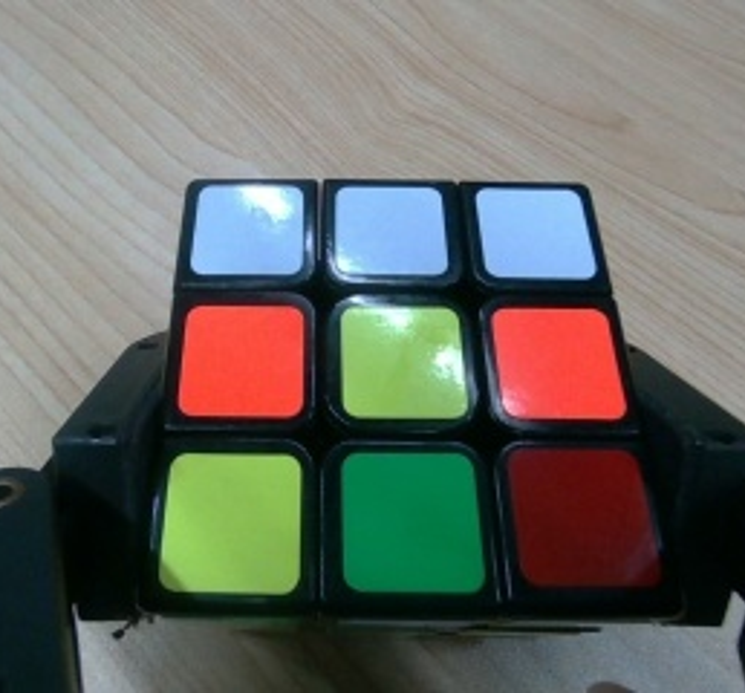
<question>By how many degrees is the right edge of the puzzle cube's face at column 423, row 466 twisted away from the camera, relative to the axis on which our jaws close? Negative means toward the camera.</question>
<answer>2</answer>
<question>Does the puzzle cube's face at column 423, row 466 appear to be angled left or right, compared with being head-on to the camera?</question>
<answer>Right.</answer>
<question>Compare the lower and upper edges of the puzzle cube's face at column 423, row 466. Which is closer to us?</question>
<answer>Lower.</answer>
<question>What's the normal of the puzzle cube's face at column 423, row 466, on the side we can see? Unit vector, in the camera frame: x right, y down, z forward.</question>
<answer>[0.12, -0.40, -0.91]</answer>
